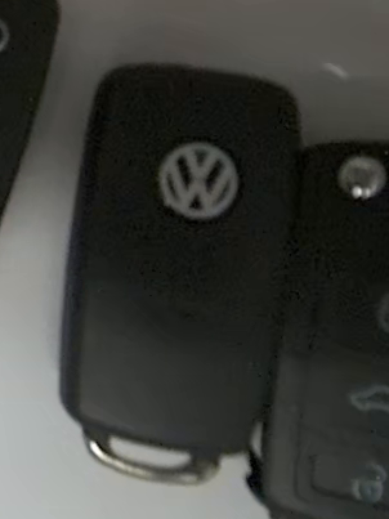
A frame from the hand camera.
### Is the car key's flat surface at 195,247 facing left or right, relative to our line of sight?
right

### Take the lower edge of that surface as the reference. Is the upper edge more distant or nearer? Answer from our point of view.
nearer

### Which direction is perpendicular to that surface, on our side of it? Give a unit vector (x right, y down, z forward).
(0.31, 0.18, -0.93)

